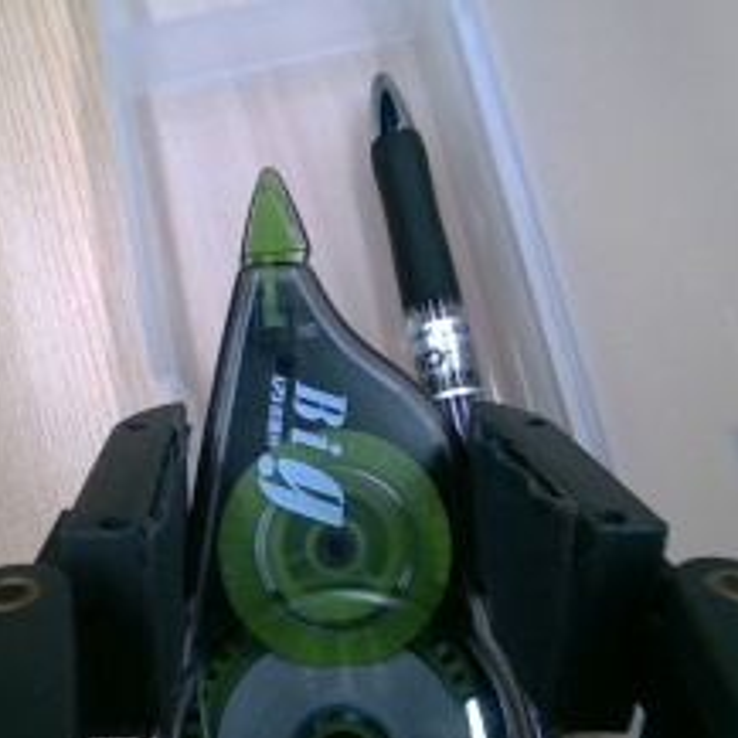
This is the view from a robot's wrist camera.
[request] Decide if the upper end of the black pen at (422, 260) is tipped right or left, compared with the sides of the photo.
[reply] left
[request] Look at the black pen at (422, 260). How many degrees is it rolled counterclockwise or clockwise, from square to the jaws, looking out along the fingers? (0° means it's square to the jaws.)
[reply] counterclockwise by 10 degrees
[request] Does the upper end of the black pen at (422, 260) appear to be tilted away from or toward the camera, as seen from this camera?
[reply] away
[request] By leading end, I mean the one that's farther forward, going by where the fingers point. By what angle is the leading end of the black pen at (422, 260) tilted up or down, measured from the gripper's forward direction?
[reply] up by 58 degrees
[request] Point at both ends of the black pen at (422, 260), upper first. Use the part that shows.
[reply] (381, 75) and (460, 434)
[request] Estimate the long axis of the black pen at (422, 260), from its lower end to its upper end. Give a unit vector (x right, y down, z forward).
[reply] x=-0.18, y=-0.95, z=0.27
